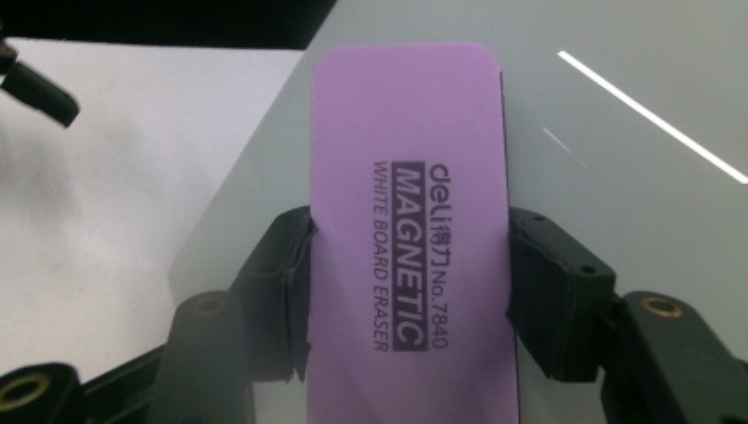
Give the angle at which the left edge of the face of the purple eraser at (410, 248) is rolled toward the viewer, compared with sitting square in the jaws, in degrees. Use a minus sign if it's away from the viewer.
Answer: -5
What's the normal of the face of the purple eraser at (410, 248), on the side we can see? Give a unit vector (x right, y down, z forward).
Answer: (-0.08, -0.08, -0.99)
